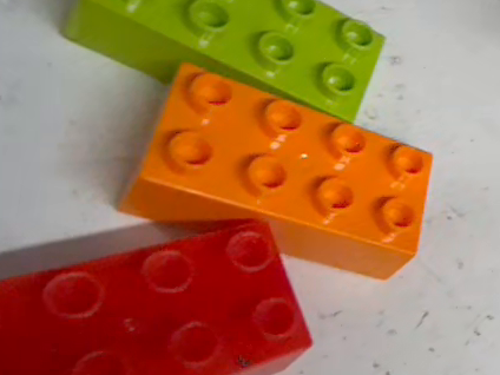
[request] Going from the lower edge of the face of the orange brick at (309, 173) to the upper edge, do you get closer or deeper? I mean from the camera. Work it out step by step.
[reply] Normal (right, down, forward): (0.26, -0.38, -0.89)
Result: deeper
